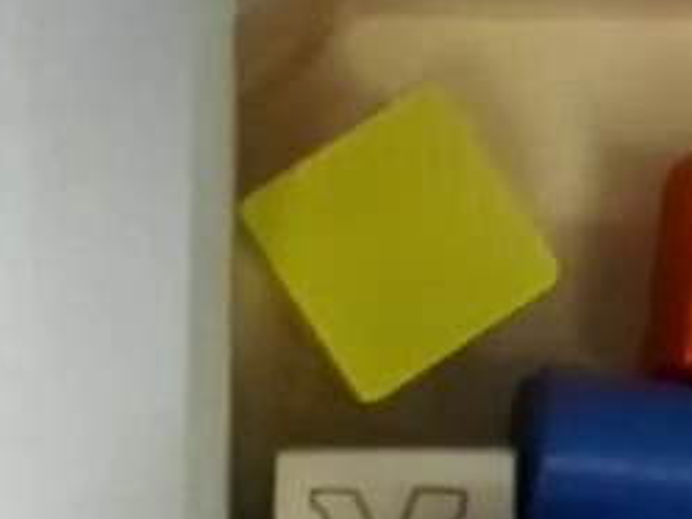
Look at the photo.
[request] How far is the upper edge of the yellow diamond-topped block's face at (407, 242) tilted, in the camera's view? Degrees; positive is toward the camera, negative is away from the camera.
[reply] -5
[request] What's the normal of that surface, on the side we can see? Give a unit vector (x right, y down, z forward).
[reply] x=-0.03, y=-0.08, z=-1.00
